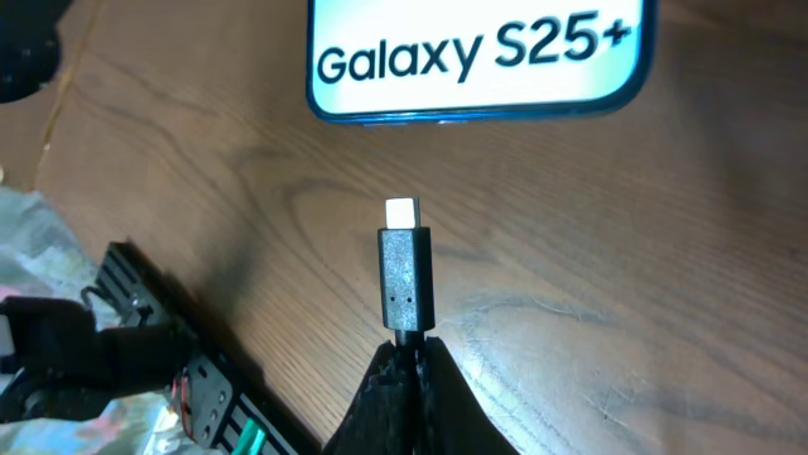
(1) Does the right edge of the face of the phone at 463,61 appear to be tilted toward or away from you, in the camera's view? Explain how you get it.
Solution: Normal (right, down, forward): (-0.43, -0.03, -0.90)
Result: toward me
